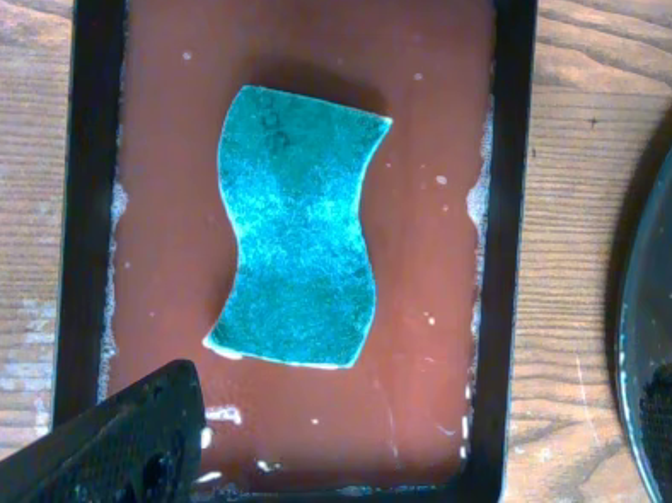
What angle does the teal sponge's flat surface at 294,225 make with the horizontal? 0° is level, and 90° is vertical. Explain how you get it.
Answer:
Normal (right, down, forward): (-0.06, 0.13, -0.99)
Up: (0.05, 0.11, -0.99)
Result: 6°
